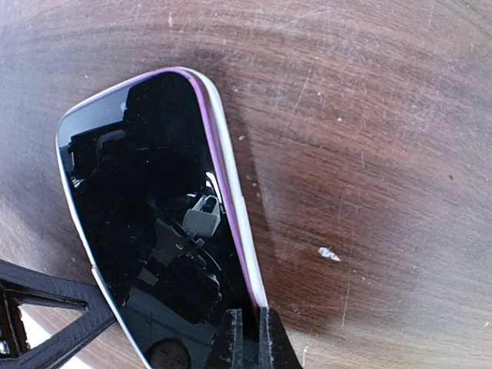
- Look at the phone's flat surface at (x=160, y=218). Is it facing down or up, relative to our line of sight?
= down
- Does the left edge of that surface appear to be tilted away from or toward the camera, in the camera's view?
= away
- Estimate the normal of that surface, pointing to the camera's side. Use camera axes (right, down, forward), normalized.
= (-0.22, 0.23, -0.95)
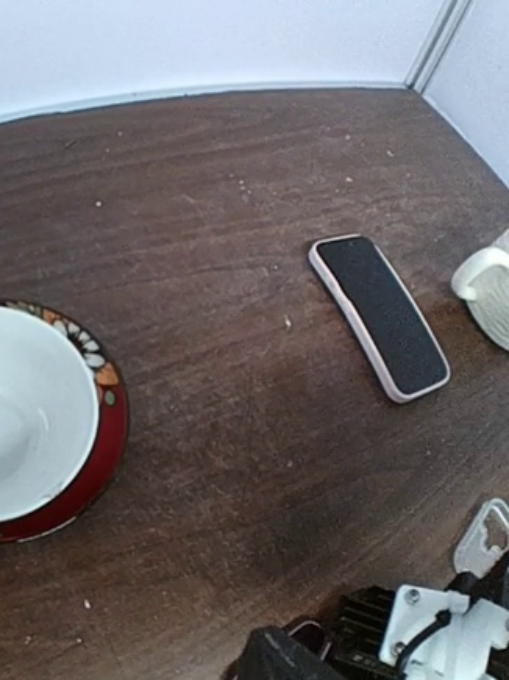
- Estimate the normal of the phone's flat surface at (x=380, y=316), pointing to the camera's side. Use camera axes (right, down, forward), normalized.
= (0.36, -0.50, -0.79)
